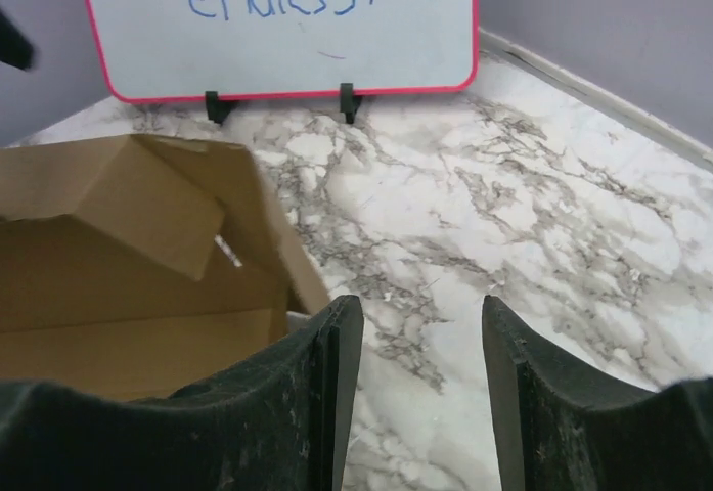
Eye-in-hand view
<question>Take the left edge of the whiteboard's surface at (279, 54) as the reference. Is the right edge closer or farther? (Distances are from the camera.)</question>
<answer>closer</answer>
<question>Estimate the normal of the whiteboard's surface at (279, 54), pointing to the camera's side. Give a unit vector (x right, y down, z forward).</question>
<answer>(-0.25, 0.31, -0.92)</answer>
